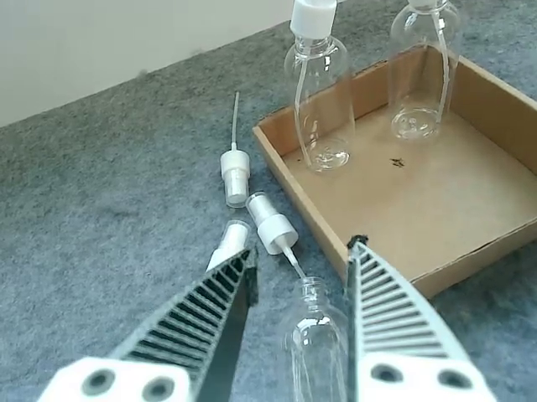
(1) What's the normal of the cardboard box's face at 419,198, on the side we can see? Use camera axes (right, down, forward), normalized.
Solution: (-0.22, -0.57, -0.79)
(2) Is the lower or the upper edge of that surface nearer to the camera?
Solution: Lower.
